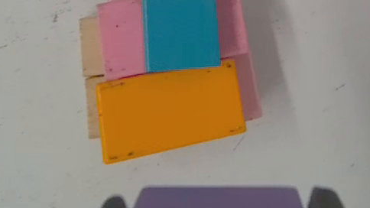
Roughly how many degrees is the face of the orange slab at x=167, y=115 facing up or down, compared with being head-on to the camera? down by 7°
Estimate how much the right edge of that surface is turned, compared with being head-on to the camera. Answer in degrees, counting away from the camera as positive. 9
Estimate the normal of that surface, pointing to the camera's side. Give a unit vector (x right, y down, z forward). [0.19, 0.10, -0.98]
